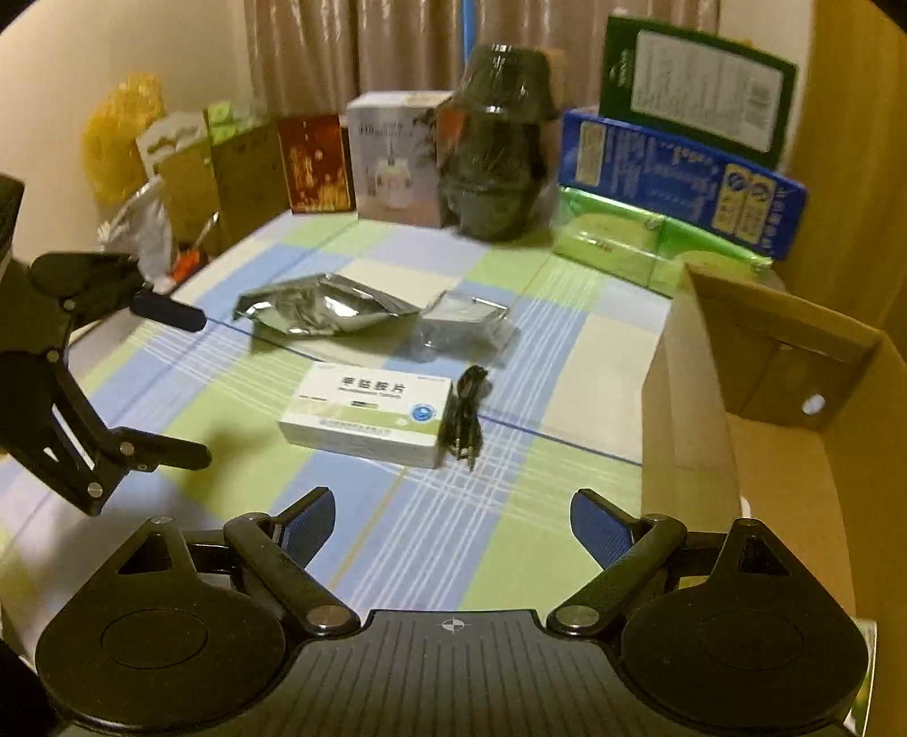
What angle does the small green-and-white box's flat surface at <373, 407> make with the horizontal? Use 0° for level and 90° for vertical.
2°.

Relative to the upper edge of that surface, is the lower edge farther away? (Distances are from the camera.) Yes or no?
No.

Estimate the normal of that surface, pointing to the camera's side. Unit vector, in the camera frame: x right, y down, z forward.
(0.01, -0.75, -0.67)

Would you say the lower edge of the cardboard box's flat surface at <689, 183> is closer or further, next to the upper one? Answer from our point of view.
Further.

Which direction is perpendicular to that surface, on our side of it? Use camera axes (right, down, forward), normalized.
(-0.55, 0.58, -0.60)

